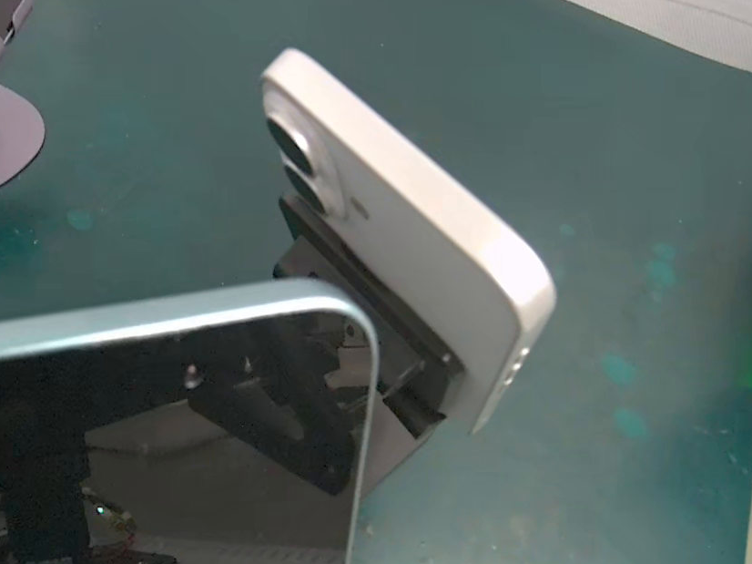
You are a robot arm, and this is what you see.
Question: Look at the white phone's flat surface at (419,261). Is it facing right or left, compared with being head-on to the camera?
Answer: left

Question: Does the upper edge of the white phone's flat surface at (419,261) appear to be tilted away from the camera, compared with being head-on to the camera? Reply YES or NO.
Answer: NO

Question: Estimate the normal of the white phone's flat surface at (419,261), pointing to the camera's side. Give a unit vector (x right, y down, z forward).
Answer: x=-0.71, y=0.67, z=-0.22

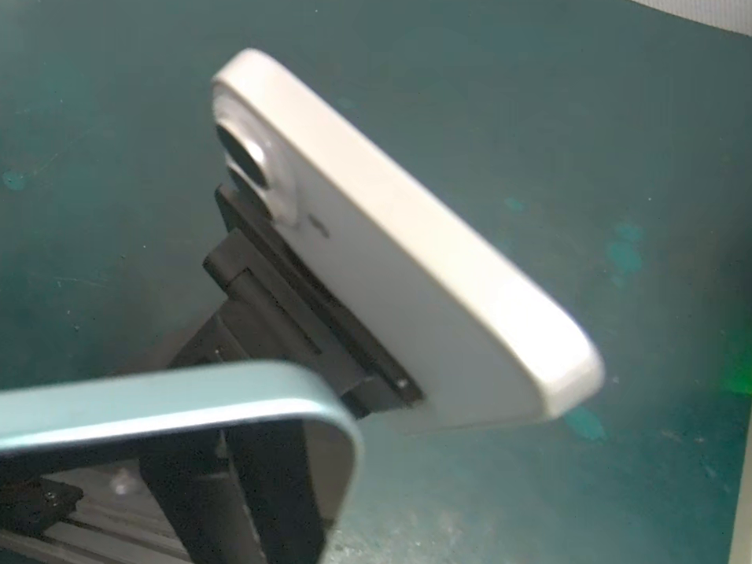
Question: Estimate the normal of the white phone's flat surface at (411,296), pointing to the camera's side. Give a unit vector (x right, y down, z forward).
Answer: x=-0.73, y=0.63, z=-0.28

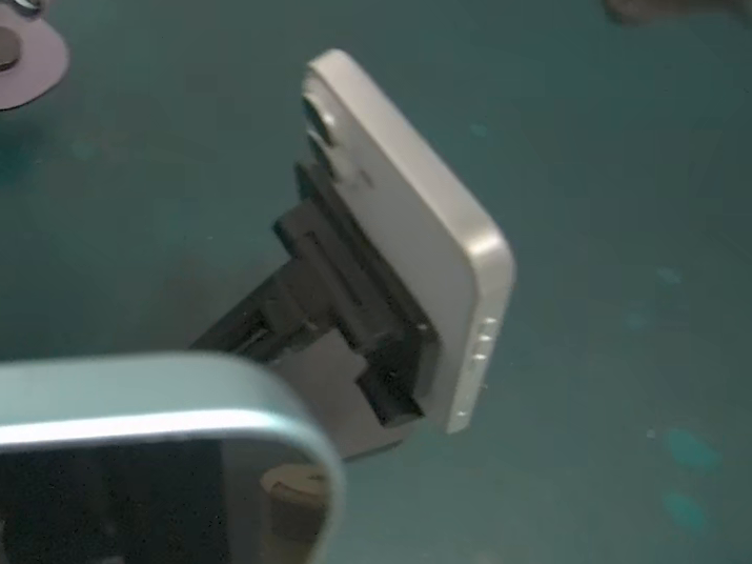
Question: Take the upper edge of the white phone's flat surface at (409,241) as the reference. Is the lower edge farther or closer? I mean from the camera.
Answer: farther

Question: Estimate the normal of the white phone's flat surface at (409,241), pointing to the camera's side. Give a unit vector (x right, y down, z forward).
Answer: x=-0.85, y=0.47, z=-0.22

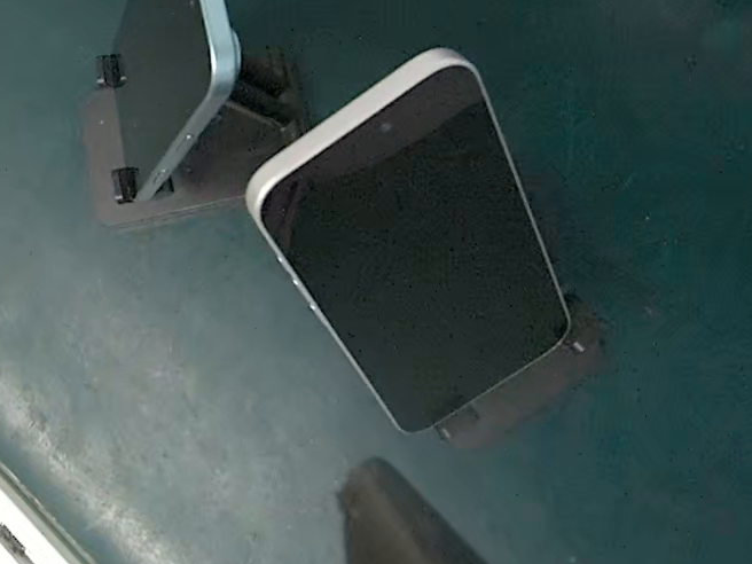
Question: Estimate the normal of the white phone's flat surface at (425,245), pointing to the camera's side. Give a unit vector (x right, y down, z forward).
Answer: x=0.49, y=0.66, z=-0.57

